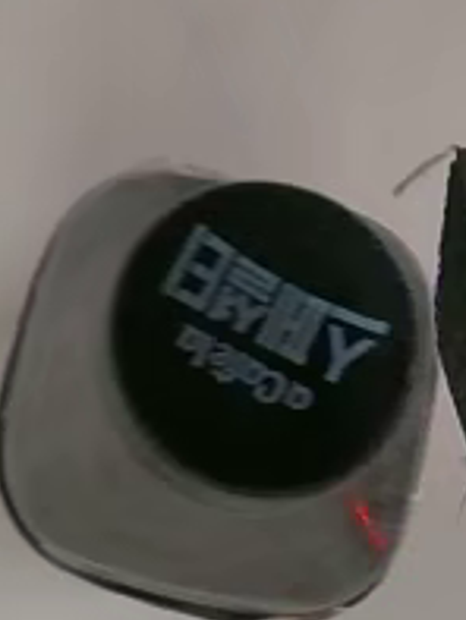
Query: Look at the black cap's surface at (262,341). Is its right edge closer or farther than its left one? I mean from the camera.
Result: Farther.
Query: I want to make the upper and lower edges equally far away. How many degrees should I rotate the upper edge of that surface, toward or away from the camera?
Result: Turn it toward the camera by 7°.
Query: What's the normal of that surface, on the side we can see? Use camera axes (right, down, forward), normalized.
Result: [0.15, -0.15, -0.98]
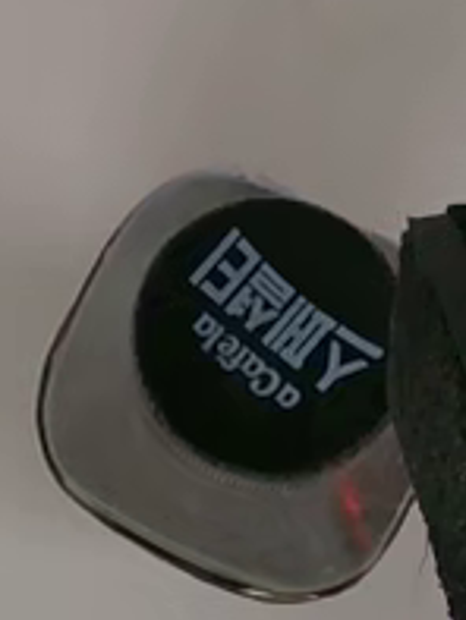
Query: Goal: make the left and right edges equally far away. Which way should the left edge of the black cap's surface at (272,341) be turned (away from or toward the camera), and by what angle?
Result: Turn it away from the camera by 7°.
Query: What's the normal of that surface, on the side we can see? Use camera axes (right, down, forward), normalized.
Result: [0.09, -0.13, -0.99]
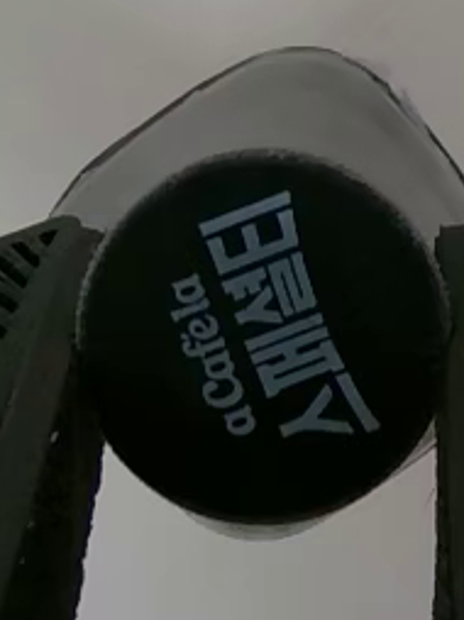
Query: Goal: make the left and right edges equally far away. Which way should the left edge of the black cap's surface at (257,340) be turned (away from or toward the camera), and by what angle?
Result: Turn it toward the camera by 3°.
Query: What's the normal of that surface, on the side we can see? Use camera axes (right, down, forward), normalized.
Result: [-0.08, 0.24, -0.97]
